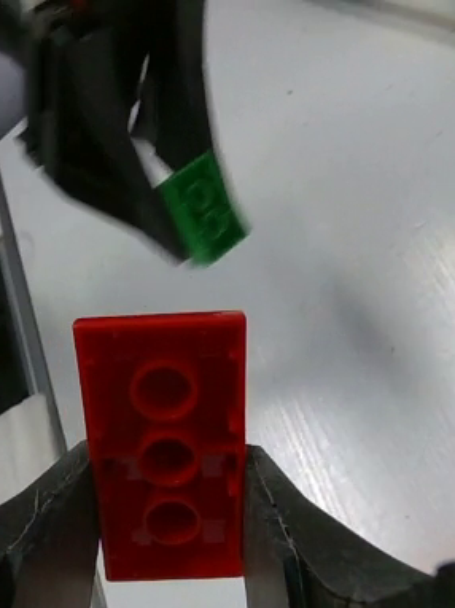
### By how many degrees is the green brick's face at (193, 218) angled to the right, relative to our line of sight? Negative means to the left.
32

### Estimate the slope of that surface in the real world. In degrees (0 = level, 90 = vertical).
71 deg

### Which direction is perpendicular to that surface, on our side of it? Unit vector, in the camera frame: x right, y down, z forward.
[0.57, 0.13, -0.81]

